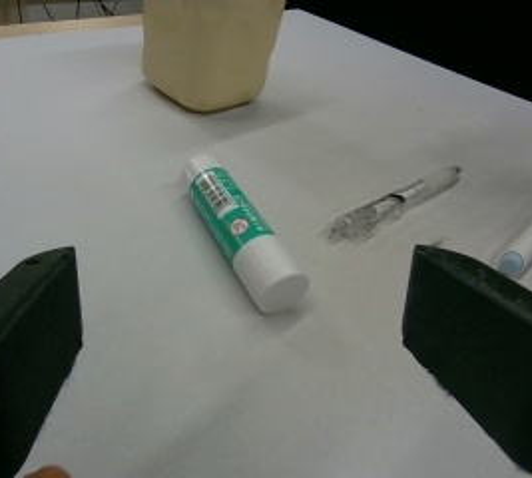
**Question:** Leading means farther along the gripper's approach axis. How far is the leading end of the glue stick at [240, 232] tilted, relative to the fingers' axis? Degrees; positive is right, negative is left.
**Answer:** -26

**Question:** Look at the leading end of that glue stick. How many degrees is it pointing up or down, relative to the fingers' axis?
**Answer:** up by 30 degrees

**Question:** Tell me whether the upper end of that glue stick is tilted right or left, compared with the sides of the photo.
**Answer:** left

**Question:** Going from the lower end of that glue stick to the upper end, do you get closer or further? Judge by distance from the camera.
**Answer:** further

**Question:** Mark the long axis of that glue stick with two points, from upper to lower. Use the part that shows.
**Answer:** [191, 158] and [290, 307]

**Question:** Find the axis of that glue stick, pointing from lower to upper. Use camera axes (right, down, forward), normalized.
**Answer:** [-0.47, -0.67, 0.57]

